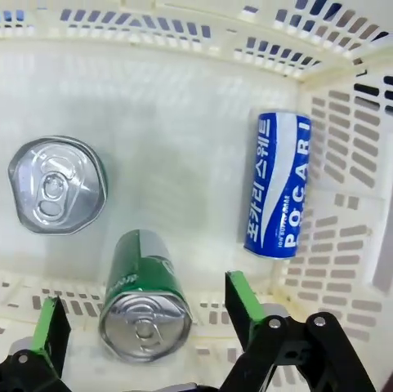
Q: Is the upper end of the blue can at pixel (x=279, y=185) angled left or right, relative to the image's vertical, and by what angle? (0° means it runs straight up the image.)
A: right by 7°
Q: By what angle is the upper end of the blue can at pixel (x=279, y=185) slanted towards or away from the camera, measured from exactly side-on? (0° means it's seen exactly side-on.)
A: towards the camera by 2°
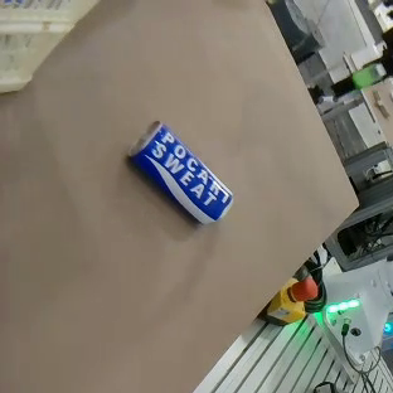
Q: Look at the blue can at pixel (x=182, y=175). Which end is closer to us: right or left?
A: the left end
